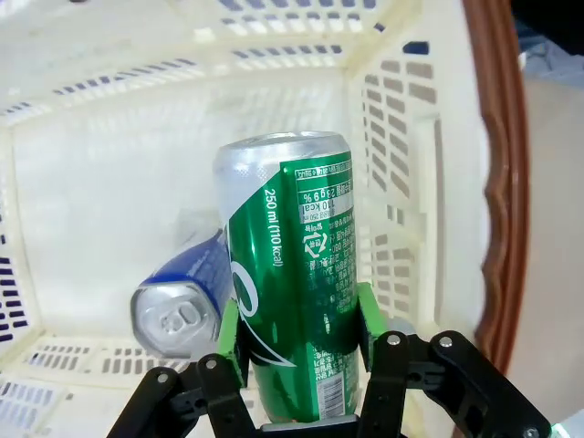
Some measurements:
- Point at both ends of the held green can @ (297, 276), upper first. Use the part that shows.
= (280, 132) and (313, 421)
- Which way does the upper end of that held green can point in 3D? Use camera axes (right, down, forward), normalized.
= x=-0.11, y=-0.97, z=-0.22
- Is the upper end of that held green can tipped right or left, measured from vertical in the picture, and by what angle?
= Left by 6°.
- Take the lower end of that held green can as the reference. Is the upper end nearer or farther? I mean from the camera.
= Nearer.
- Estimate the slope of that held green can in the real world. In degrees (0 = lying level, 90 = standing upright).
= 3°.
